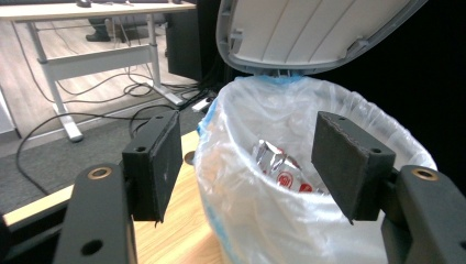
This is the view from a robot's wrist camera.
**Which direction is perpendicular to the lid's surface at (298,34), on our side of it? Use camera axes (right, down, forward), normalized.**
[0.10, 0.94, -0.33]

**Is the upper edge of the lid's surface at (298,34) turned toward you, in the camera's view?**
yes

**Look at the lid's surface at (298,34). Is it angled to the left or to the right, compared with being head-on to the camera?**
right

